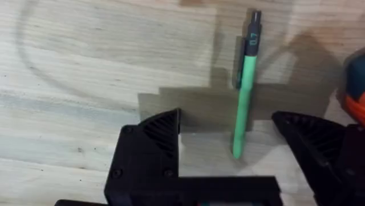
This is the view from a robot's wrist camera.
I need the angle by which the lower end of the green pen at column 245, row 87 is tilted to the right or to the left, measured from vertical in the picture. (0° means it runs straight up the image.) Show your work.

Ends: lower column 236, row 158; upper column 256, row 10
Result: Left by 8°

